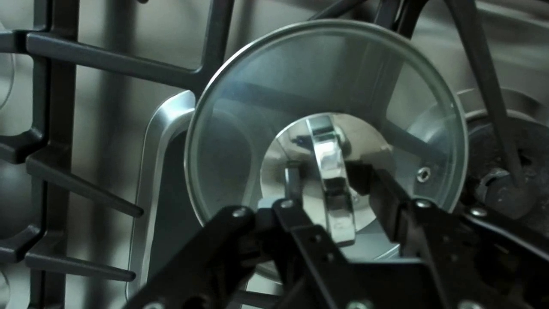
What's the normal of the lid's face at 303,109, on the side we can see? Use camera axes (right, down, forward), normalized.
(0.03, 0.26, -0.97)
